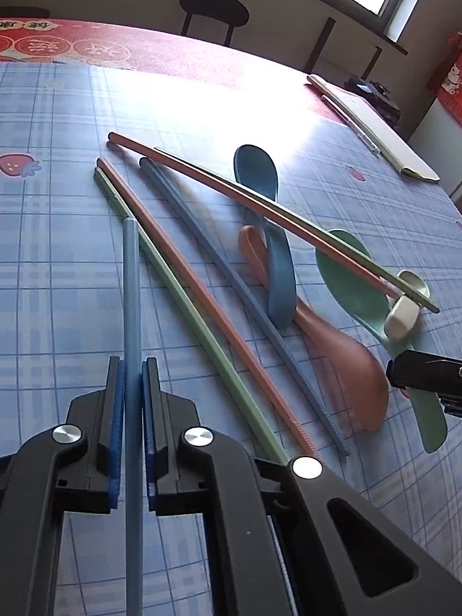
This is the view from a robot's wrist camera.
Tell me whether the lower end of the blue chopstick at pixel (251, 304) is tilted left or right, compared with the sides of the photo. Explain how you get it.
Ends: lower (346, 456); upper (141, 158)
Result: right

